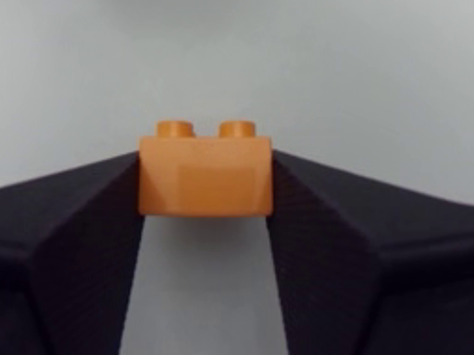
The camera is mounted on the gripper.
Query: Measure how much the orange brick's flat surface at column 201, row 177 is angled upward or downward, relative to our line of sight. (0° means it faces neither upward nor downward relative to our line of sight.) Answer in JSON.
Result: {"direction": "down", "degrees": 5}
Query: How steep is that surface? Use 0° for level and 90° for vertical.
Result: 5°
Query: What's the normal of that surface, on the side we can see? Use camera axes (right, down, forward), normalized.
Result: x=0.06, y=0.09, z=-0.99
